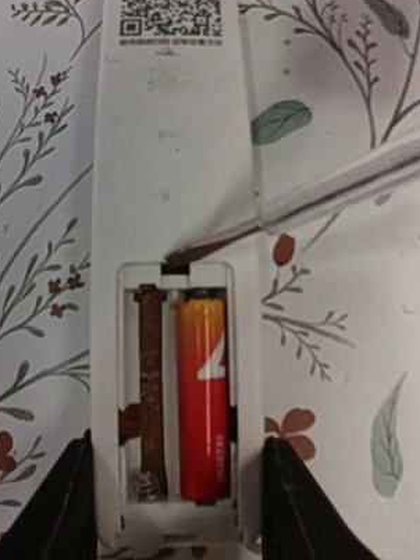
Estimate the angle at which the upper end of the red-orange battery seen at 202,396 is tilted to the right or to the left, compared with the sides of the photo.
0 deg

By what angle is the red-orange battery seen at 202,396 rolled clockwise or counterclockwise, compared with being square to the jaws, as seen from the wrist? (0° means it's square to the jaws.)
0 deg

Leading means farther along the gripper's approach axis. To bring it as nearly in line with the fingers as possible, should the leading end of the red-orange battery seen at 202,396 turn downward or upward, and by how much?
turn it 52 deg downward

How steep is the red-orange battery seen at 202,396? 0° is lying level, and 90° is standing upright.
4 deg

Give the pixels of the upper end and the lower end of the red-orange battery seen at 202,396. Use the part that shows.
202,291 and 202,502

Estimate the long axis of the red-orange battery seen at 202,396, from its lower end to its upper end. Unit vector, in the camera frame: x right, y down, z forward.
(-0.01, -1.00, 0.09)

